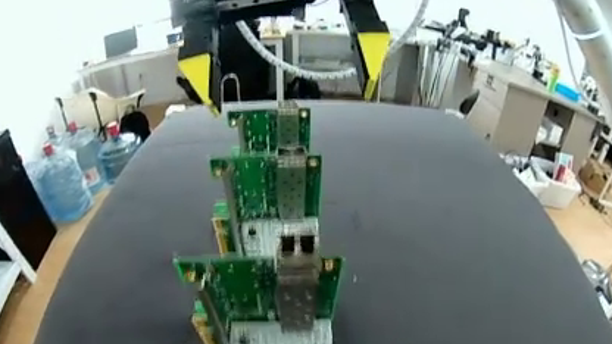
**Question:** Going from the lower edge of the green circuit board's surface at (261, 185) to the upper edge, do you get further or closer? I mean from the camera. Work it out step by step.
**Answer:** Normal (right, down, forward): (0.07, 0.48, -0.88)
Result: Closer.

